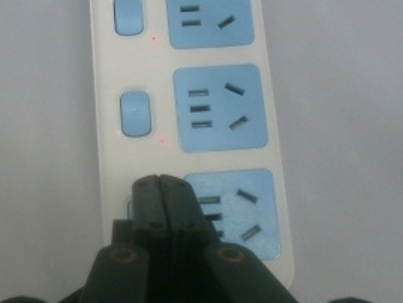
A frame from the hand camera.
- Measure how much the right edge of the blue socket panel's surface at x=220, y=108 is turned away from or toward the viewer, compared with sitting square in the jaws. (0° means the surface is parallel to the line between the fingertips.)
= toward the viewer by 2°
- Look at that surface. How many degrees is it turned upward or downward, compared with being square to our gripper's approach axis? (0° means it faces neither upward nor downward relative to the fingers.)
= upward by 26°
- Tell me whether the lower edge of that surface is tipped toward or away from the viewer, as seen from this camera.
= toward the viewer
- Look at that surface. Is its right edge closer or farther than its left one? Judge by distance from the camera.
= farther
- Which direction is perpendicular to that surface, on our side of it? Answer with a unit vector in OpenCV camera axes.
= x=0.18, y=-0.22, z=-0.96
